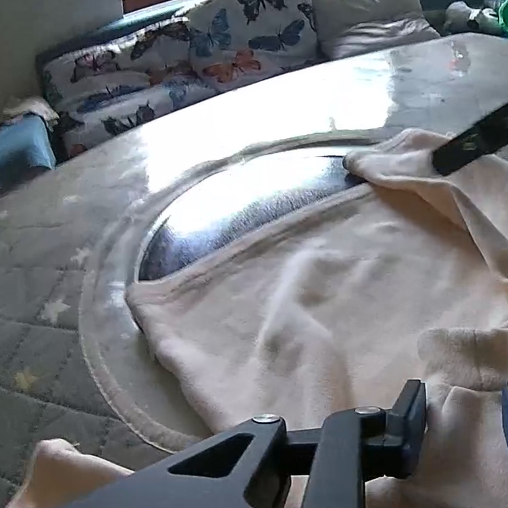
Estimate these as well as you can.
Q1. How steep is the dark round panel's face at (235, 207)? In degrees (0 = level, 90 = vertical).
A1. 1°

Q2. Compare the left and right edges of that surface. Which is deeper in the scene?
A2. the left edge

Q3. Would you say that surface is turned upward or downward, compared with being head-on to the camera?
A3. upward

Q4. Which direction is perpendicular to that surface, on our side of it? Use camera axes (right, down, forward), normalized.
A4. [-0.21, -0.78, -0.59]

